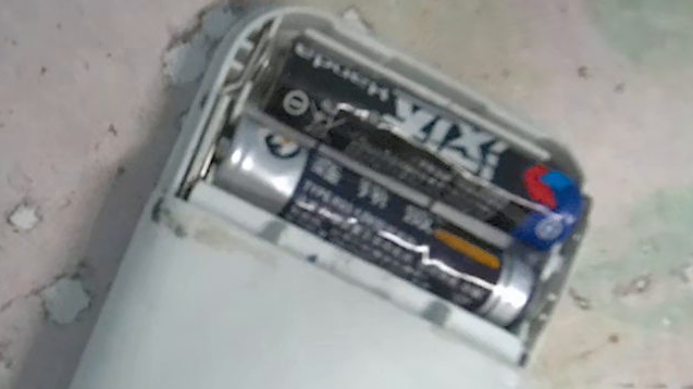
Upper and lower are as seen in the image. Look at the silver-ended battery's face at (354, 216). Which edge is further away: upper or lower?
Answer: upper
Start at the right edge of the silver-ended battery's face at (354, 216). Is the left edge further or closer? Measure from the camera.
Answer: closer
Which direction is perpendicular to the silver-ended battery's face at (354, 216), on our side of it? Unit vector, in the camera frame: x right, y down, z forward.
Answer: [0.28, -0.34, -0.90]
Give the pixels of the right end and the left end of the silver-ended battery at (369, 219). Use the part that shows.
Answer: (528, 306) and (224, 141)
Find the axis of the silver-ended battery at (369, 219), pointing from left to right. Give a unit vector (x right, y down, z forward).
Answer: [0.88, 0.46, 0.13]
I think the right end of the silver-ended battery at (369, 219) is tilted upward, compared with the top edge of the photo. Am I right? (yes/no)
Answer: no
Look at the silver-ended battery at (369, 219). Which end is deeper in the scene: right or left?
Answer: right
